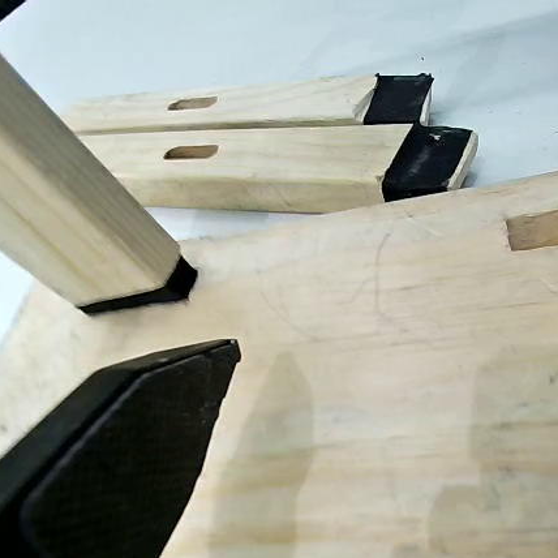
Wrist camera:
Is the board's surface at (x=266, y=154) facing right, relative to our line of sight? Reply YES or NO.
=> NO
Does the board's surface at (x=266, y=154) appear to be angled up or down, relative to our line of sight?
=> up
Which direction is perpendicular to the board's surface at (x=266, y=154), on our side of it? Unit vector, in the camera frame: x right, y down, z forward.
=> [-0.42, -0.60, -0.68]
